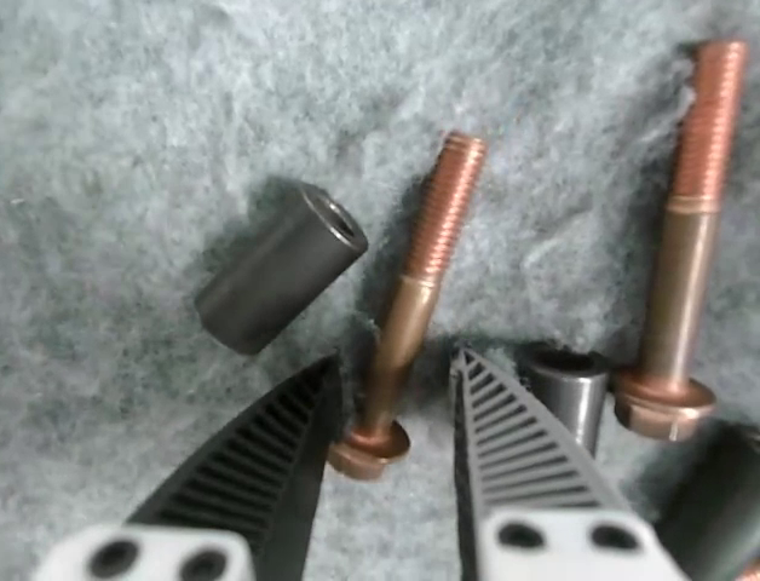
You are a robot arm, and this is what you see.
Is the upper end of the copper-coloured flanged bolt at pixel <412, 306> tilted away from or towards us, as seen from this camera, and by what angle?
Towards us by 19°.
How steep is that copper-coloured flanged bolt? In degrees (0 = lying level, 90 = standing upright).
1°.
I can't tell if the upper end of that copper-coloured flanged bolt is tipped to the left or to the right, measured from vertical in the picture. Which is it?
To the right.
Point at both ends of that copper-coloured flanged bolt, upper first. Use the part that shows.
<465, 135> and <360, 480>
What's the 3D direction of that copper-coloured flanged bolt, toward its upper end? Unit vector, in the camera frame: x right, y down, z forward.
[0.26, -0.92, -0.29]
